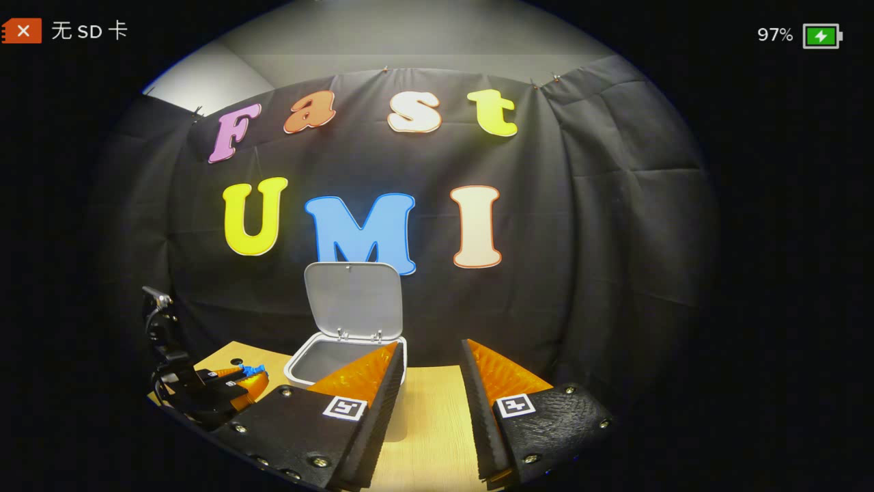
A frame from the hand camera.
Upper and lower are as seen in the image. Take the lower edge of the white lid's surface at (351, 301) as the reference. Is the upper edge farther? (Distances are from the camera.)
no
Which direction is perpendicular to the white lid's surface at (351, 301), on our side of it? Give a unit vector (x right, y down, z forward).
x=0.17, y=0.15, z=-0.97
